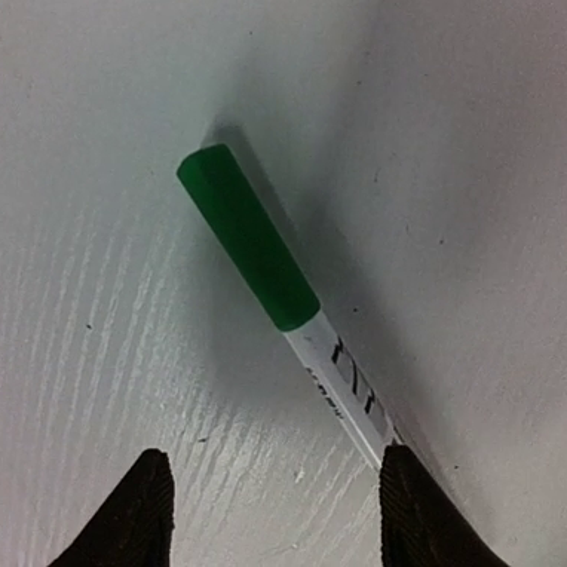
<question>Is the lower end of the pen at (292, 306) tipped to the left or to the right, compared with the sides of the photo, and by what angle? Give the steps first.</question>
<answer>Ends: lower (390, 460); upper (197, 150)
Result: Right by 32°</answer>
